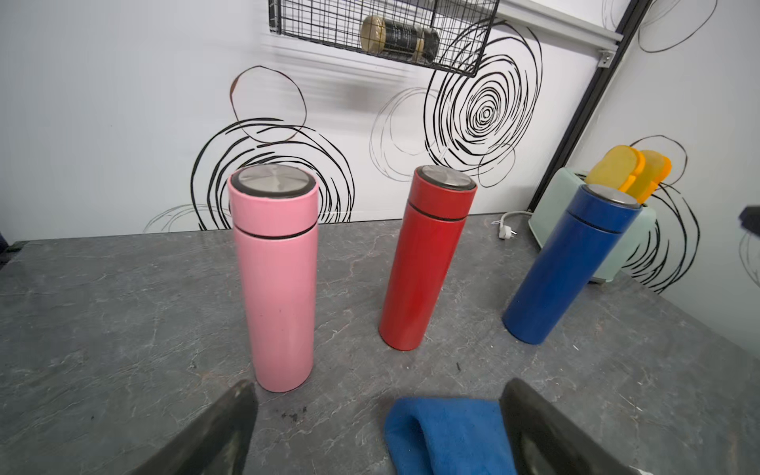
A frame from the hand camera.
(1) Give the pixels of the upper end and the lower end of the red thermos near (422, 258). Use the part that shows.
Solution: (450, 167) and (394, 348)
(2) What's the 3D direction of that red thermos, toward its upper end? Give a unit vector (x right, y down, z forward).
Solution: x=0.17, y=-0.83, z=-0.53
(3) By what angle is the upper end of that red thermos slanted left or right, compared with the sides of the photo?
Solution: right by 17°
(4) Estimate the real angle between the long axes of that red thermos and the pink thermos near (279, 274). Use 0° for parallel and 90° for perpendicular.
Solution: 2°
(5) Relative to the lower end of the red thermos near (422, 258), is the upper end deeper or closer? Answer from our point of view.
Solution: closer
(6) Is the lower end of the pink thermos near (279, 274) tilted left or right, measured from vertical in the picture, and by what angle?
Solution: right by 3°
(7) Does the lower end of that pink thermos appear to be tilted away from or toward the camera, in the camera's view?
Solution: away from the camera
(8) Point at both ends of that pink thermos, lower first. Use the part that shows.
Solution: (286, 391) and (272, 164)
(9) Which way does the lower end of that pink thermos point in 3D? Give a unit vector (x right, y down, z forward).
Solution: x=-0.15, y=0.84, z=0.52
